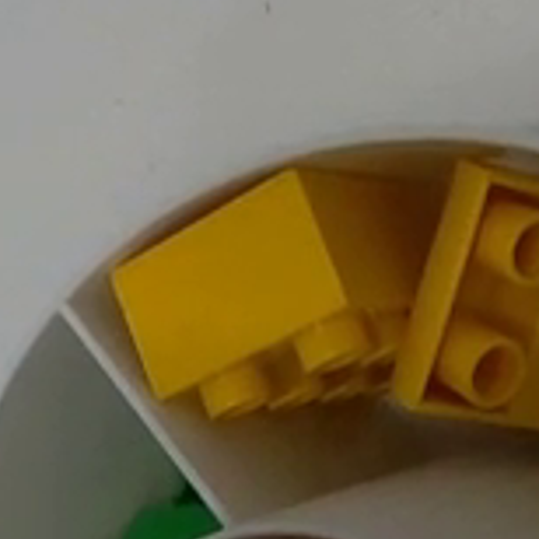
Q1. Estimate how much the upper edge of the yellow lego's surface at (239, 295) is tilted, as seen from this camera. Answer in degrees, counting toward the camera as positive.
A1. 2

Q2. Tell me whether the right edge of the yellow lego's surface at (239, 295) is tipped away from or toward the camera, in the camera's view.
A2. Toward the camera

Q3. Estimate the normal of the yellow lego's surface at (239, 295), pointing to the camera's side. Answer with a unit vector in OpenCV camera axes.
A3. x=-0.47, y=0.01, z=-0.88

